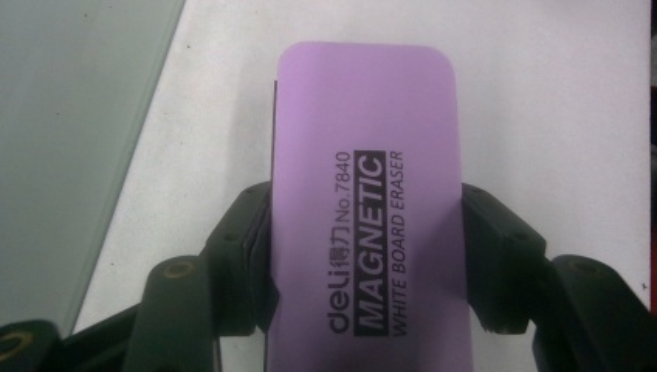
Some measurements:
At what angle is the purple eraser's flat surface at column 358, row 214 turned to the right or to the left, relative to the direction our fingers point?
right by 4 degrees

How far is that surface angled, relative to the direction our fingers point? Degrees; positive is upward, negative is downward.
27

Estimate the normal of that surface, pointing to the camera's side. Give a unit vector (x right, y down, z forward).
(0.06, -0.16, -0.98)

